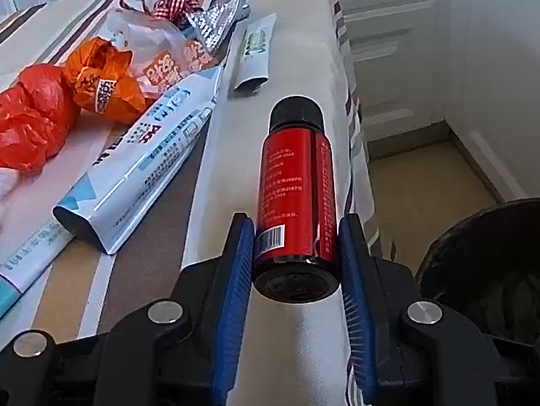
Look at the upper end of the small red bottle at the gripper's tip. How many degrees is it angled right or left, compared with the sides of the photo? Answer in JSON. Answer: {"direction": "left", "degrees": 3}
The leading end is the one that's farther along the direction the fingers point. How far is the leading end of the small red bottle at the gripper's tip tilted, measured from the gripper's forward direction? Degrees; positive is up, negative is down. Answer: 25
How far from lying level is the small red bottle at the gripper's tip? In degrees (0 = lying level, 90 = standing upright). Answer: 5°
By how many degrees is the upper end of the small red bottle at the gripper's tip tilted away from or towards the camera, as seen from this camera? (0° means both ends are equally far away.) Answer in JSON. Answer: {"direction": "away", "degrees": 42}
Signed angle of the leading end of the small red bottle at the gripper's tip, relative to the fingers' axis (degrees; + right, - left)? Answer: -2
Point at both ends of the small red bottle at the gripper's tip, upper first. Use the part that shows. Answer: [294, 96] and [303, 304]
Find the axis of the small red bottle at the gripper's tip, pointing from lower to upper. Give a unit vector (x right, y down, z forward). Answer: [0.01, -0.78, 0.63]
